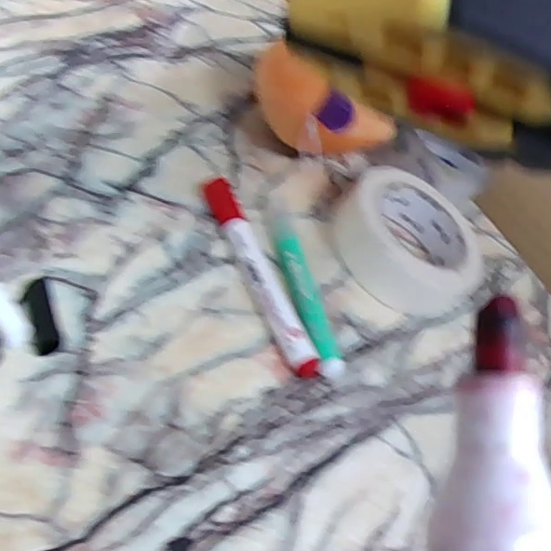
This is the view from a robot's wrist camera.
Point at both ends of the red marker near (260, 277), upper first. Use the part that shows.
(214, 179) and (311, 376)
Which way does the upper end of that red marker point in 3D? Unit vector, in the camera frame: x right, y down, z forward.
(-0.43, -0.81, 0.40)
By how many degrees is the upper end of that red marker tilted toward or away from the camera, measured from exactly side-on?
away by 25°
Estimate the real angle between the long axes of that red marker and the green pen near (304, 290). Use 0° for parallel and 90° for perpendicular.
13°
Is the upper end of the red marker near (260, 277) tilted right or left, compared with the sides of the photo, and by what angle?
left by 26°
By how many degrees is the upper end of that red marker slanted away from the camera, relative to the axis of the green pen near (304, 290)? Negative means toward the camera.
-11
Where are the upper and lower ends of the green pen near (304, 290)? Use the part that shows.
(271, 201) and (339, 379)
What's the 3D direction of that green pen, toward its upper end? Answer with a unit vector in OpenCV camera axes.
(-0.29, -0.77, 0.57)
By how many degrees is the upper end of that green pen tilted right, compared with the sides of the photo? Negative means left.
-21
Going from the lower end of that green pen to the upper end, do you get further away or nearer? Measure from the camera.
further away
